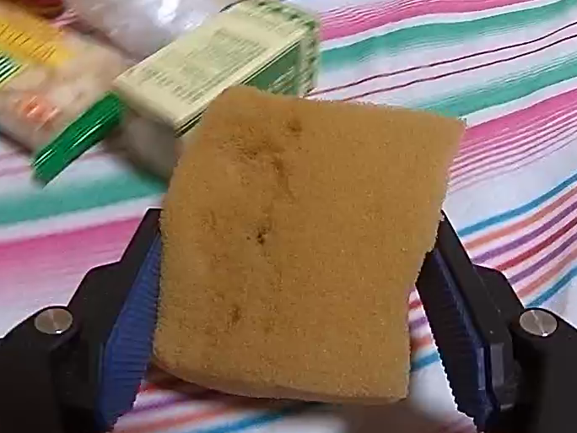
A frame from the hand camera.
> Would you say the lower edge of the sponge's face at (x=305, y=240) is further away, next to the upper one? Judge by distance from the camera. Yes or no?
no
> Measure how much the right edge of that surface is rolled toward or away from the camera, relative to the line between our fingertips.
toward by 9°
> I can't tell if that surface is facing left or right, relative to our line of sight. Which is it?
left
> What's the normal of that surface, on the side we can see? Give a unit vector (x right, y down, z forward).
x=-0.17, y=-0.38, z=-0.91
